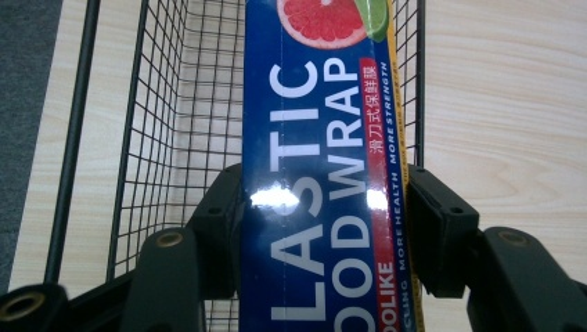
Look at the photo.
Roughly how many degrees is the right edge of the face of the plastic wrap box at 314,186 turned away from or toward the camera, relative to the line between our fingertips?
3 degrees toward.
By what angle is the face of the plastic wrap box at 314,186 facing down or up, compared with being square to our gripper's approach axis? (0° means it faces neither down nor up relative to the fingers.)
29 degrees up.
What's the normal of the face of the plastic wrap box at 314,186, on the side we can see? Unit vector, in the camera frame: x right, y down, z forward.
(-0.05, -0.20, -0.98)
